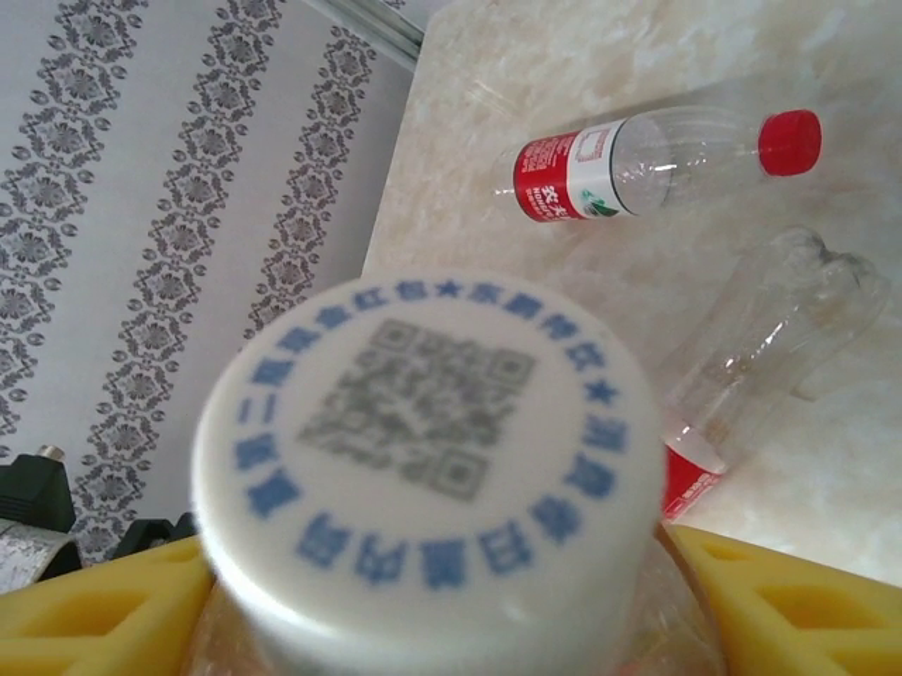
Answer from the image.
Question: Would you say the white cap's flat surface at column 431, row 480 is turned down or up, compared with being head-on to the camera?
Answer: Up

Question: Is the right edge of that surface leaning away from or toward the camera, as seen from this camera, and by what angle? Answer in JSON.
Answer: {"direction": "toward", "degrees": 3}

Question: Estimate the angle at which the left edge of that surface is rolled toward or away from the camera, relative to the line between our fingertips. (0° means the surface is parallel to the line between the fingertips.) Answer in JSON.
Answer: {"direction": "away", "degrees": 1}

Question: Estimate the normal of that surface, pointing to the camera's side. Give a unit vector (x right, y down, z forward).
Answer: x=-0.02, y=-0.66, z=-0.75

